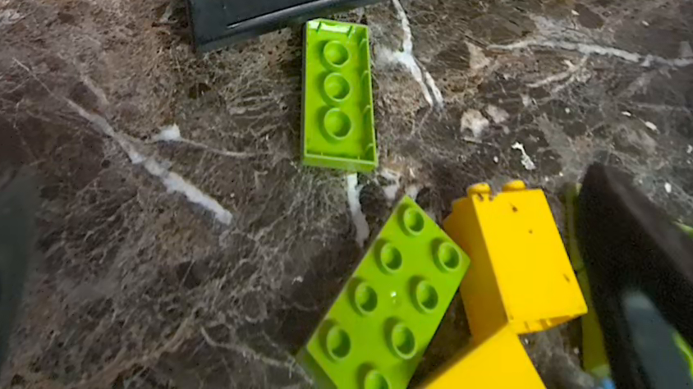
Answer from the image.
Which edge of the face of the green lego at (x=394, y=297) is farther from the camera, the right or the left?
Right

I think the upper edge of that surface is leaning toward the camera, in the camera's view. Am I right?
Nope

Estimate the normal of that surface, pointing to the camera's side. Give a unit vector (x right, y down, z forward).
(0.25, -0.31, -0.92)

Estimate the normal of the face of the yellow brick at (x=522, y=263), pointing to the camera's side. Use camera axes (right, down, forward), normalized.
(0.25, -0.32, -0.91)

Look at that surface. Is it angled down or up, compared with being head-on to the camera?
Up

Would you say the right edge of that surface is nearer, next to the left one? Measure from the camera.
Nope

